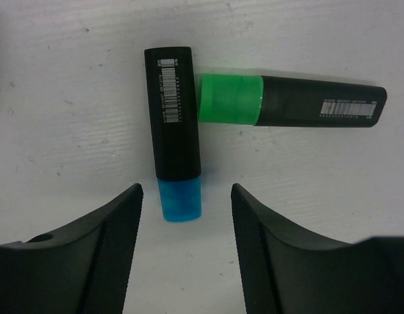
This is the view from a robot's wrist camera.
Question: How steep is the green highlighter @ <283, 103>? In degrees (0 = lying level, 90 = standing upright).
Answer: 2 degrees

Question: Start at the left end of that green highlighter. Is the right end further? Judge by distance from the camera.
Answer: yes

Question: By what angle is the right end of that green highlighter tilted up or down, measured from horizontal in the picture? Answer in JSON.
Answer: {"direction": "down", "degrees": 3}

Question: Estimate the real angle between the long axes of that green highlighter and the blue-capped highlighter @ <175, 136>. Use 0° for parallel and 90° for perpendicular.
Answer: 82 degrees

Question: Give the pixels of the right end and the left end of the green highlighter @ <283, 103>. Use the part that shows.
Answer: <384, 108> and <200, 98>

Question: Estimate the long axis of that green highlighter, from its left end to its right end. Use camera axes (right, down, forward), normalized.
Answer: (0.99, 0.03, 0.11)

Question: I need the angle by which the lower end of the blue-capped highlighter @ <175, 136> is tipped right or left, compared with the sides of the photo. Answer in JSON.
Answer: {"direction": "right", "degrees": 6}

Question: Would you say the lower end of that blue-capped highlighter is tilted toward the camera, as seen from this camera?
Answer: no

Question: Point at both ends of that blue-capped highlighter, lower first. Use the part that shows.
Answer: <184, 221> and <165, 47>

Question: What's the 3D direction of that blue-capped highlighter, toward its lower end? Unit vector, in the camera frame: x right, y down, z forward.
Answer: (0.06, 0.92, 0.39)

